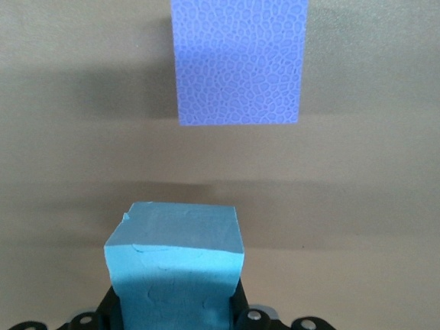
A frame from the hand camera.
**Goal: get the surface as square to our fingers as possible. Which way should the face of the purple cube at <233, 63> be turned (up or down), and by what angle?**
Turn it 18 degrees up

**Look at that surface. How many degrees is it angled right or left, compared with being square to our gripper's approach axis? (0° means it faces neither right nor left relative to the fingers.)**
6 degrees left

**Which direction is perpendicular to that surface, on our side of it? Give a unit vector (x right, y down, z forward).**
[-0.02, 0.35, -0.93]

